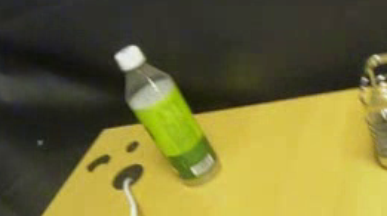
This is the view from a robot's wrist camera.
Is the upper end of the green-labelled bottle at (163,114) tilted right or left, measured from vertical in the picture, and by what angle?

Left by 32°

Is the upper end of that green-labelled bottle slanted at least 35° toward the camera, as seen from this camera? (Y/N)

N

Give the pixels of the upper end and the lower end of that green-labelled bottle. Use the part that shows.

(123,48) and (206,180)

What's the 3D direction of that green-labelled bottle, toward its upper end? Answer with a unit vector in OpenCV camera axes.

[-0.45, -0.85, -0.28]

